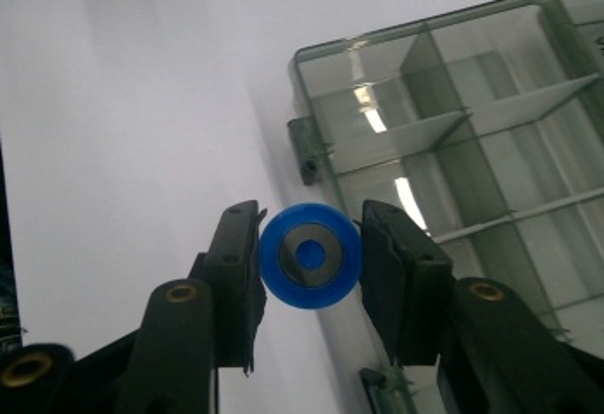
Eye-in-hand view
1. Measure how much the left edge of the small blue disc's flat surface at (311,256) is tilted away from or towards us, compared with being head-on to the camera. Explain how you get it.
Normal (right, down, forward): (0.05, 0.01, -1.00)
Result: 5° towards.
